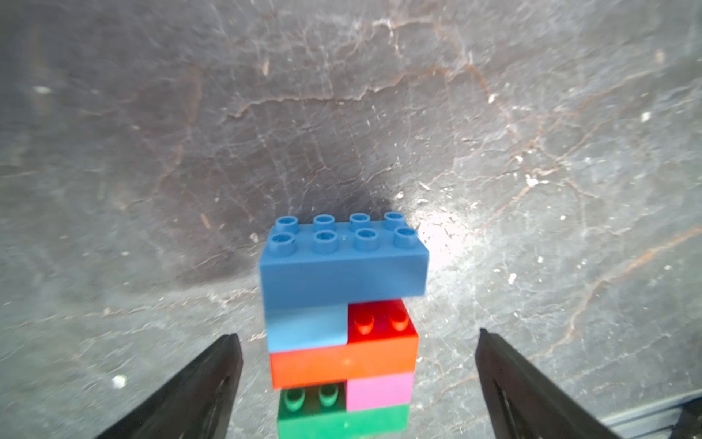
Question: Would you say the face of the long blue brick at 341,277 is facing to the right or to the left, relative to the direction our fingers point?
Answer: to the right

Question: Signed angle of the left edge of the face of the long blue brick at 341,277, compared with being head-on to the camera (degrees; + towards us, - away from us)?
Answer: 7

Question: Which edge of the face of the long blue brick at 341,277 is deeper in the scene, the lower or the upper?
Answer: the lower edge

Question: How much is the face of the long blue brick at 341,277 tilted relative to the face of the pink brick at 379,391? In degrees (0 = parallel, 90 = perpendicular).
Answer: 2°

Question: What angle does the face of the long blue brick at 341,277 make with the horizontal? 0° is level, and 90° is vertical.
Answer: 2°

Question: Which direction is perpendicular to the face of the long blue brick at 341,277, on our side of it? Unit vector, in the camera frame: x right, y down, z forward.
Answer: [0.13, 0.32, -0.94]

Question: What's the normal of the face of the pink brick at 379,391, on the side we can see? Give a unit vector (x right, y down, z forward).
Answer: [0.15, 0.36, -0.92]

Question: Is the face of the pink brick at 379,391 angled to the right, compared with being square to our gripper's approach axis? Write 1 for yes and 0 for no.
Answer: 1

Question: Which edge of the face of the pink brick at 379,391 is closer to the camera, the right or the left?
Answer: the left edge

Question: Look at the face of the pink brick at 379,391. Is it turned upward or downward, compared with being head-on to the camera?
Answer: downward

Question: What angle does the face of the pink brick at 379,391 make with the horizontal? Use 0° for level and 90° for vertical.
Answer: 1°

